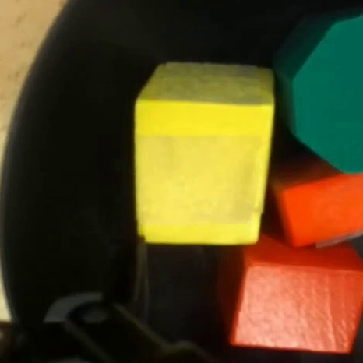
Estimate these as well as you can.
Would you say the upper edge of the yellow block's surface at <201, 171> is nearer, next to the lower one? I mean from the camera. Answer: yes
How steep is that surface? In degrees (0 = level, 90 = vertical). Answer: 7°
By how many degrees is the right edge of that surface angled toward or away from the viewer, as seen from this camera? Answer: away from the viewer by 7°
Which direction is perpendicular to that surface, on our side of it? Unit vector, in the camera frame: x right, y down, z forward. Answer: x=0.09, y=0.39, z=-0.92
